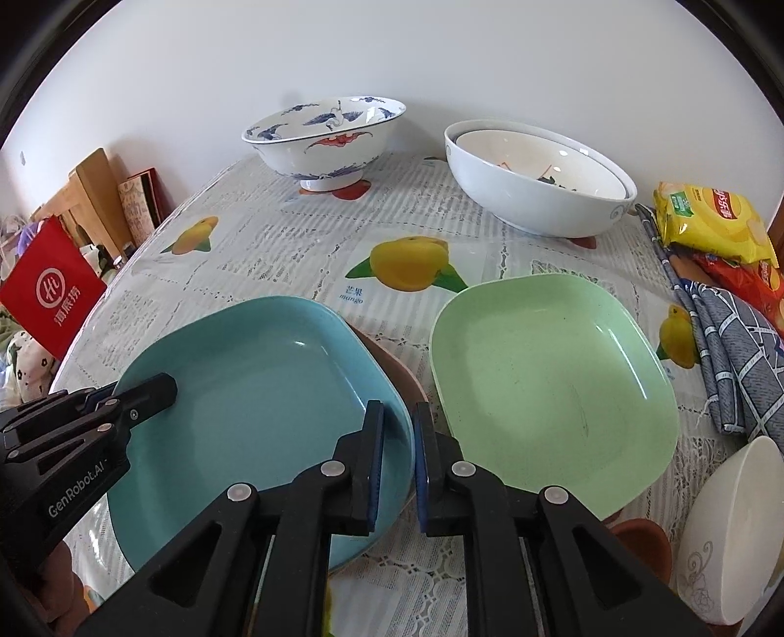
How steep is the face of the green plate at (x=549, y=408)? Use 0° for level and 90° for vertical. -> 1°
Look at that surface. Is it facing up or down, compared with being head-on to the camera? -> up
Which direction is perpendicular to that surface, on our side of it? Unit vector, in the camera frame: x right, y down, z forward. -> x=-0.04, y=-0.61, z=-0.79
